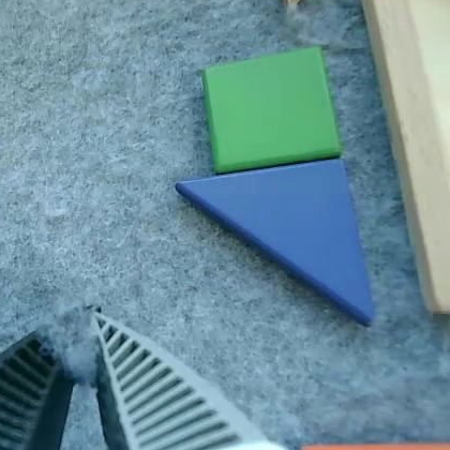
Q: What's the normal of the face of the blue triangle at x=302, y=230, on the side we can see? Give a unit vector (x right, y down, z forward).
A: [-0.03, -0.24, -0.97]
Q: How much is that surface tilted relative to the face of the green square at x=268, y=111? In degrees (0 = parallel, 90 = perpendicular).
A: 0°
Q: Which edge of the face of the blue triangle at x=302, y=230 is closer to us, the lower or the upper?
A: the lower edge
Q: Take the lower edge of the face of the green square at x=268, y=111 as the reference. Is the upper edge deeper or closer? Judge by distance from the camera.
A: deeper
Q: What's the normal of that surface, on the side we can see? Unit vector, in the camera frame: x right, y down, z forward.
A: [-0.03, -0.23, -0.97]
